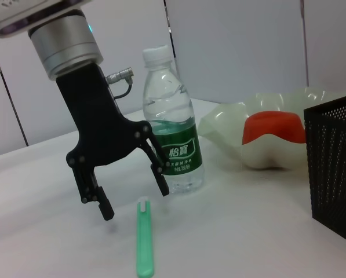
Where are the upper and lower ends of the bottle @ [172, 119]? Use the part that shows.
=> [150, 47] and [194, 190]
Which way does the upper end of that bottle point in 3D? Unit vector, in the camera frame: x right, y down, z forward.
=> (-0.29, -0.94, -0.18)
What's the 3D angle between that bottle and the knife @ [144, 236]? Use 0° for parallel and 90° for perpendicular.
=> 77°.
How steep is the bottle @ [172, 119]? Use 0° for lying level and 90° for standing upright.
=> 79°.
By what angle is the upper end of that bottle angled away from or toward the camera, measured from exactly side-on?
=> 8° toward.
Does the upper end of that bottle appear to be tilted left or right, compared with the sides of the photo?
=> Left.
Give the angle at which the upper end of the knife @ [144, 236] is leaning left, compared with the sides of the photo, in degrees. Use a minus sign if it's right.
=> 2
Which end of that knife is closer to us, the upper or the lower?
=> Lower.
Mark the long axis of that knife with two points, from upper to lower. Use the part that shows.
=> [143, 197] and [145, 277]
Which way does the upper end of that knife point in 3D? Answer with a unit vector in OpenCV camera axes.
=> (-0.09, -0.38, 0.92)
